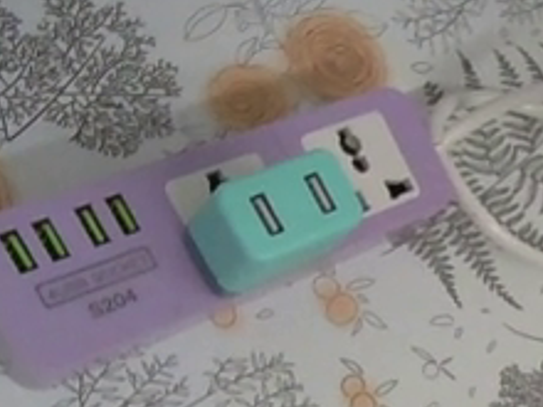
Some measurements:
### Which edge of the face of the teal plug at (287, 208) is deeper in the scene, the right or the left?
Right

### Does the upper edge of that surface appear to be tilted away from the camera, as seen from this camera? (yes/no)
Yes

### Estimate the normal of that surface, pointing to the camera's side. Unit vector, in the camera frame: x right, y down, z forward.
(0.27, -0.30, -0.91)

